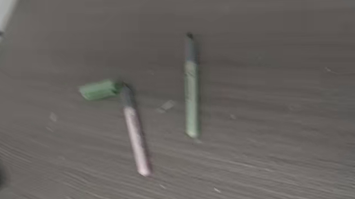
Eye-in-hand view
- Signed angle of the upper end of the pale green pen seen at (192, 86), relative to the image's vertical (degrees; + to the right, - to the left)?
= -1
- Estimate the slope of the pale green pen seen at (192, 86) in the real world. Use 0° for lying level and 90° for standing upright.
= 1°
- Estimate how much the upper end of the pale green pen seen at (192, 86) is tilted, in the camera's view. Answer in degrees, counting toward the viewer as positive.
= -29
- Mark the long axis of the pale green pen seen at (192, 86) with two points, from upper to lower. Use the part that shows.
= (191, 33) and (192, 138)
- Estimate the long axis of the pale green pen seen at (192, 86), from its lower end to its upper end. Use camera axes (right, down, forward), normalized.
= x=0.00, y=-0.89, z=0.45
